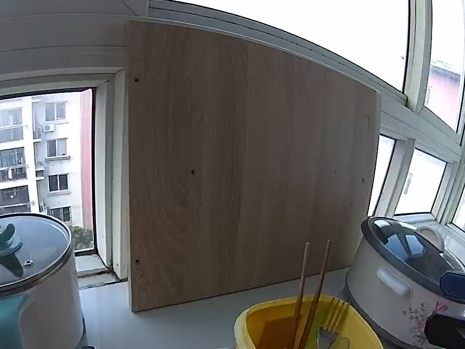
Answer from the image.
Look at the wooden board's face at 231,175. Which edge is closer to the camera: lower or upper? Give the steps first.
Normal (right, down, forward): [0.55, 0.16, -0.82]
Result: Upper.
